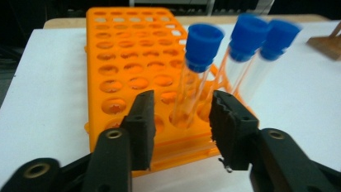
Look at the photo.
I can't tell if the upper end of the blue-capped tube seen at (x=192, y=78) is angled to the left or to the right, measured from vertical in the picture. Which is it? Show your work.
Ends: upper (x=208, y=24); lower (x=178, y=127)
Result: right

